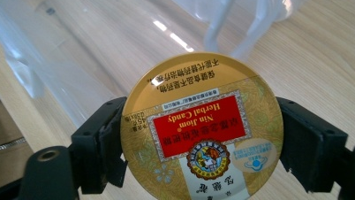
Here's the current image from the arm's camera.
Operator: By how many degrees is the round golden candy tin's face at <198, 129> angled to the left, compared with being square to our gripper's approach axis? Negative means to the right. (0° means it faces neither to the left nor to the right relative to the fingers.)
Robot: 1
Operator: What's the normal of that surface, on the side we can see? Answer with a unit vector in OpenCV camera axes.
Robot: (-0.03, 0.04, -1.00)
